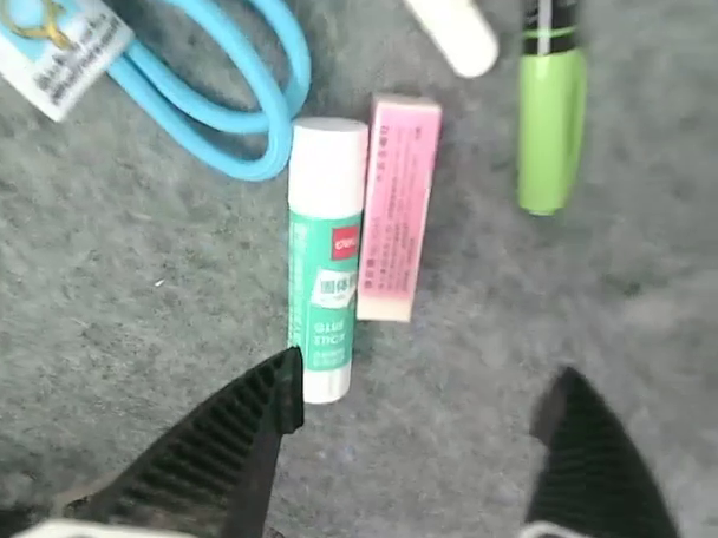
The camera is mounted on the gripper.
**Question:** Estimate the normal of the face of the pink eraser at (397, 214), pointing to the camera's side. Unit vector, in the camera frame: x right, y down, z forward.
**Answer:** x=0.02, y=0.38, z=-0.92

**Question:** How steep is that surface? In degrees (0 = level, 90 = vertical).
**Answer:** 4°

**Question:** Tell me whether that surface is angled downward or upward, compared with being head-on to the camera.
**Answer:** Downward

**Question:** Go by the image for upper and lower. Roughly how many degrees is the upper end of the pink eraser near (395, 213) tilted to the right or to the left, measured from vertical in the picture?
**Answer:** To the right by 7°

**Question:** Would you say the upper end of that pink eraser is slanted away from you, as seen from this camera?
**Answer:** No

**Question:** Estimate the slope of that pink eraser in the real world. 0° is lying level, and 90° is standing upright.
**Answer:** 2°

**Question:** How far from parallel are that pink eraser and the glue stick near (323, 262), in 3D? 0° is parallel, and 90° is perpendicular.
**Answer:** 3°

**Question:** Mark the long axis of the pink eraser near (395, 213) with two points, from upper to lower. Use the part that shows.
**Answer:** (410, 96) and (382, 322)

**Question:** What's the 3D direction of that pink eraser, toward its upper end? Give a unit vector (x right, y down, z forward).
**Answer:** x=0.09, y=-0.92, z=-0.38

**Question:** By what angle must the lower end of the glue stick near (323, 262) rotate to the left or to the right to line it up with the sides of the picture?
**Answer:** Turn it to the right by 2°

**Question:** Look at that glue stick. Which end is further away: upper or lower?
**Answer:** The lower end

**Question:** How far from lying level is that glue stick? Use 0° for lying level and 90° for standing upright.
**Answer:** 4°

